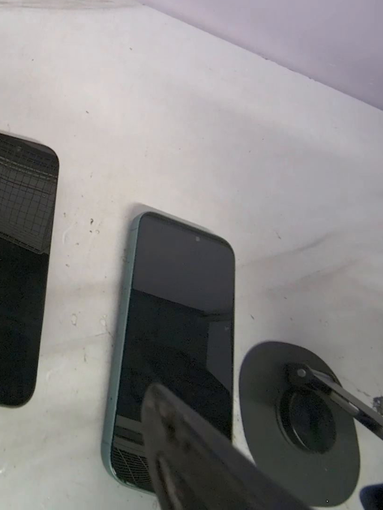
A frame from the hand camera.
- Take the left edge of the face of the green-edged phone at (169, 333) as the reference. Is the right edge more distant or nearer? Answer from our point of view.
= More distant.
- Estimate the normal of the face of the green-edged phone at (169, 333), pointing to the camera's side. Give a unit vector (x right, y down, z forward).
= (0.66, -0.24, -0.71)
